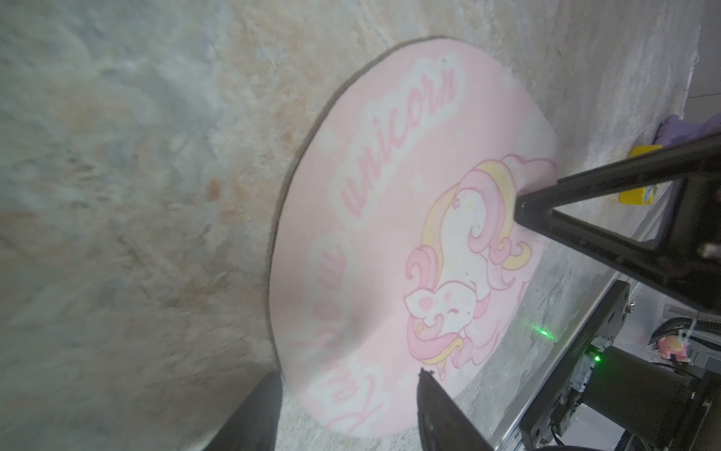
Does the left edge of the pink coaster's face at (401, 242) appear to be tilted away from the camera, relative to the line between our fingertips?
no
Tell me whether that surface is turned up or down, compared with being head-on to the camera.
down
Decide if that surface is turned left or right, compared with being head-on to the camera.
right
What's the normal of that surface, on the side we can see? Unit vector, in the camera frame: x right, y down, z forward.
[0.52, 0.22, -0.83]
